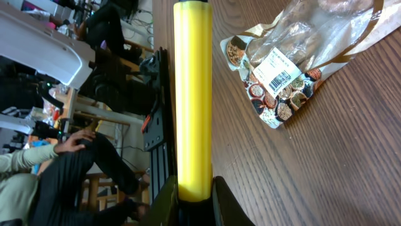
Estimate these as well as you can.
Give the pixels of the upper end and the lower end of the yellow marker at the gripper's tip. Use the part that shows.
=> x=192, y=0 and x=195, y=201
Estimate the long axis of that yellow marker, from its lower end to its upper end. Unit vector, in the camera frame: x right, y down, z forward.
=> (-0.01, -0.99, -0.10)
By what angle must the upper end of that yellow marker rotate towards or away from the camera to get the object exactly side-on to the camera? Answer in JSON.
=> {"turn": "away", "degrees": 4}
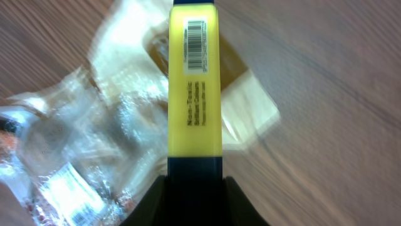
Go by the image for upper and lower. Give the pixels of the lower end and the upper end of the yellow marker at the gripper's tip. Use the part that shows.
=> x=194, y=157 and x=197, y=4
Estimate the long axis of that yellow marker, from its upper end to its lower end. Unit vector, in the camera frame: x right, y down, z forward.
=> (-0.02, 0.98, -0.19)
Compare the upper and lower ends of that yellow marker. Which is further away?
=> upper
